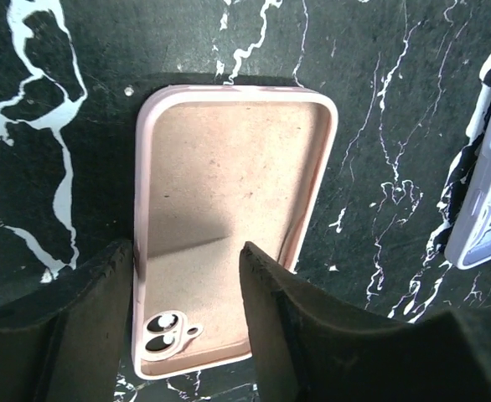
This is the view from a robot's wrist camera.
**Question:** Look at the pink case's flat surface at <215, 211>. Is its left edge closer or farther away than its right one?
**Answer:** closer

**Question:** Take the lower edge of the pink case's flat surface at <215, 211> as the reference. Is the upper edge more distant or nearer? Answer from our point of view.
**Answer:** nearer

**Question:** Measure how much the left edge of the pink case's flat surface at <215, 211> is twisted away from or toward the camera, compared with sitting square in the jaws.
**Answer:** toward by 17 deg

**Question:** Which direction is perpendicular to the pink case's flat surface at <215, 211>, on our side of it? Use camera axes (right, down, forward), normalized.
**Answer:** x=0.40, y=0.52, z=-0.75

